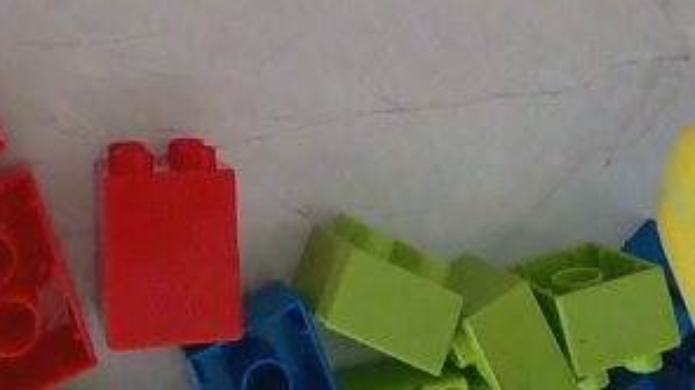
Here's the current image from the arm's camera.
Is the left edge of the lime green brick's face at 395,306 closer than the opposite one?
Yes.
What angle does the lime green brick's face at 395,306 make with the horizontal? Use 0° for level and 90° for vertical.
1°.
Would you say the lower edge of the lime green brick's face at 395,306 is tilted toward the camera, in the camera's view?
No.
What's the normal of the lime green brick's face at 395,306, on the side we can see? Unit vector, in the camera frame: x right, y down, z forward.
[0.31, 0.15, -0.94]
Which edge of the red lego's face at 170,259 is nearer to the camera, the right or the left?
Left.
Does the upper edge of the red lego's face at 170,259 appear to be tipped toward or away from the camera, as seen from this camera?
Toward.
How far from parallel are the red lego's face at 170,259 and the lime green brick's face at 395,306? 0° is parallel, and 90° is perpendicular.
1°.
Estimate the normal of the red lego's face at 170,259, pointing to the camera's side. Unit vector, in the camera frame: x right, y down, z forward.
[0.33, 0.15, -0.93]
